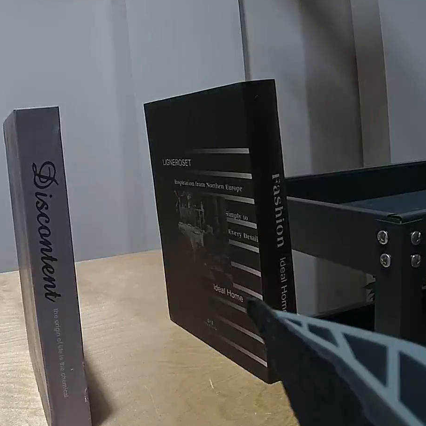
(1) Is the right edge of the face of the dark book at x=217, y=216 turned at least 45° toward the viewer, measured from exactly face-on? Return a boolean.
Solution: True
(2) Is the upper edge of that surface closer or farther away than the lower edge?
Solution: Closer
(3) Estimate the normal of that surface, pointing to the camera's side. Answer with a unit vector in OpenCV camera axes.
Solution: [-0.82, 0.19, -0.55]
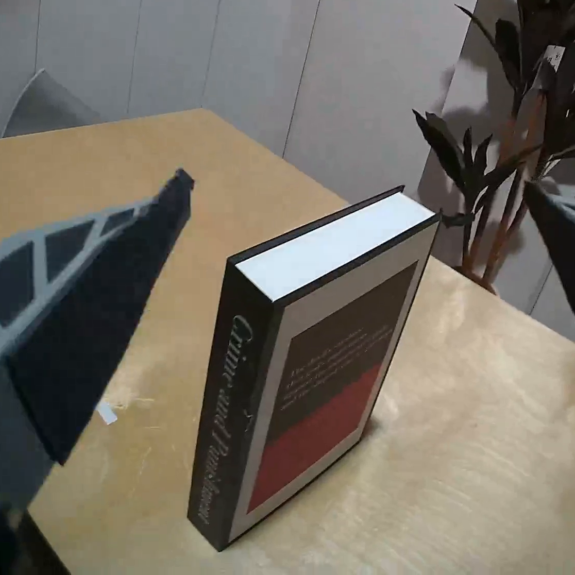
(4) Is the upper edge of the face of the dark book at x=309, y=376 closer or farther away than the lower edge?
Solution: Closer
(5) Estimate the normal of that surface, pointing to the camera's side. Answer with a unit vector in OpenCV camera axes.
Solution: [0.66, 0.58, -0.49]
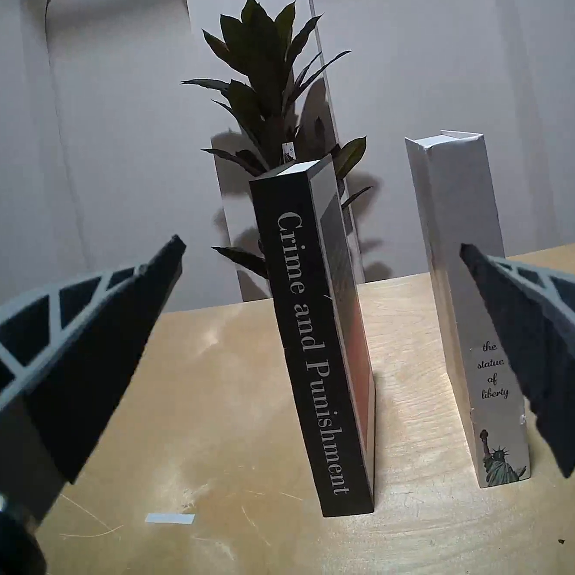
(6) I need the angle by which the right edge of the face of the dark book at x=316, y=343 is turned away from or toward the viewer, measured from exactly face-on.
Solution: Toward by 3°
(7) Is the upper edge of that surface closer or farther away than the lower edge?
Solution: Closer
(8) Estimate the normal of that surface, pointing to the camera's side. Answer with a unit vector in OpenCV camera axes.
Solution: [-0.12, 0.35, -0.93]
